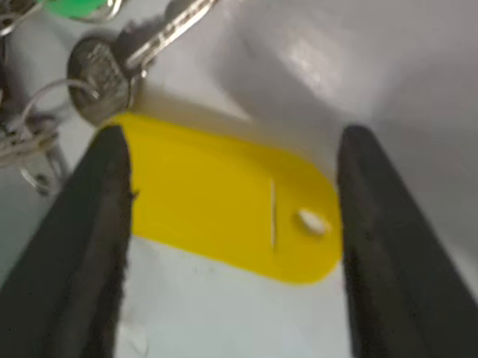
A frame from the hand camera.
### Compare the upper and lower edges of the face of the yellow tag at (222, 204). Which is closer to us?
upper

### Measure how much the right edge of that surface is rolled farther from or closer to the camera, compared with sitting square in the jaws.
closer by 25°

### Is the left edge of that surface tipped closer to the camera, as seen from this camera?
no

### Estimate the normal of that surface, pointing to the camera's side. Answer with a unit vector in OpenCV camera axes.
x=-0.40, y=0.52, z=-0.76

